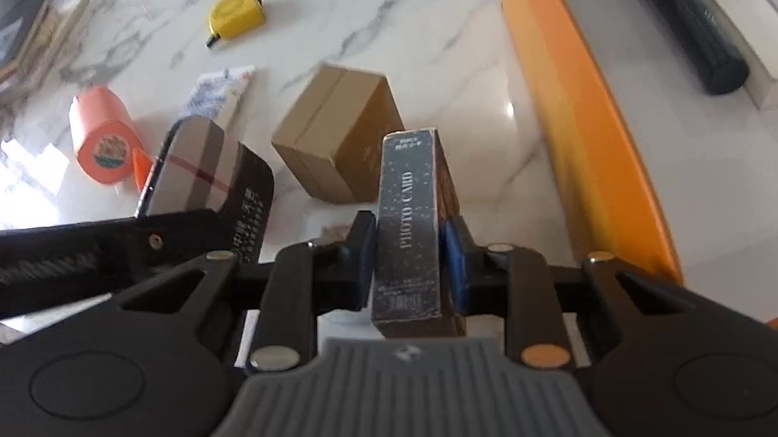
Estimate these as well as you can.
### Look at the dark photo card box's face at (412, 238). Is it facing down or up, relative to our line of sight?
up

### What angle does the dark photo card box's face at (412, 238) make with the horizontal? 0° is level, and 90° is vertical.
14 deg

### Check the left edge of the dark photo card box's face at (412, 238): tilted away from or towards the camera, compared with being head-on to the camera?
away from the camera

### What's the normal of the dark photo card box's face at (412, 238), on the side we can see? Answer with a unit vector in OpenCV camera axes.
[-0.21, -0.64, -0.74]

